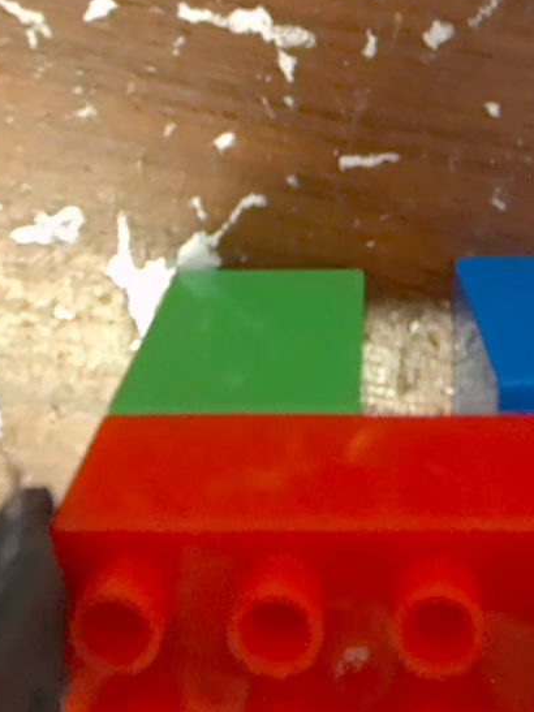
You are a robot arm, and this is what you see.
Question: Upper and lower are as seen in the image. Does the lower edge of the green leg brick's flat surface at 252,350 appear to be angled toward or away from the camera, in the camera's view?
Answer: toward the camera

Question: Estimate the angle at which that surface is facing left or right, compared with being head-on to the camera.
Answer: left by 2°

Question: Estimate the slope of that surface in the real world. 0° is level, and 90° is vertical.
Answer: 86°

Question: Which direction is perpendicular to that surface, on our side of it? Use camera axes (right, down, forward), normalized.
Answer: [-0.01, -0.85, -0.52]

